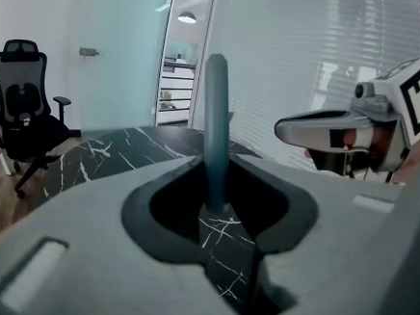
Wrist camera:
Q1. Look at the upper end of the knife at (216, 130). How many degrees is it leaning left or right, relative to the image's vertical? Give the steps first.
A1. Ends: upper (216, 54); lower (216, 213)
Result: 0°.

